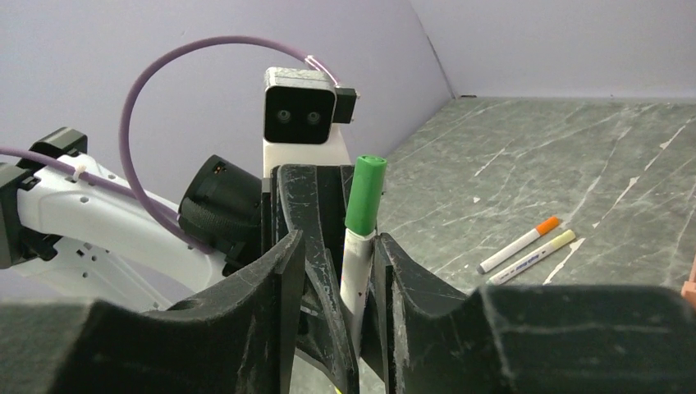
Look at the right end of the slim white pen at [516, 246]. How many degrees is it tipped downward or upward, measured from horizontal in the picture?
33° up
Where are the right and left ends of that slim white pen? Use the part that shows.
[557, 218] and [478, 271]
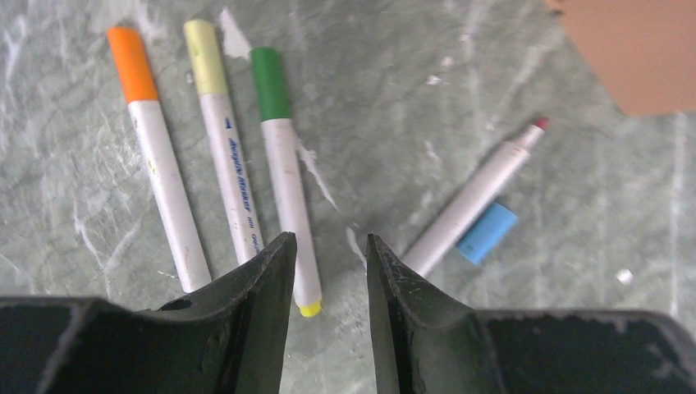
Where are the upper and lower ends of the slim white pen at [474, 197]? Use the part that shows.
[543, 116] and [412, 270]
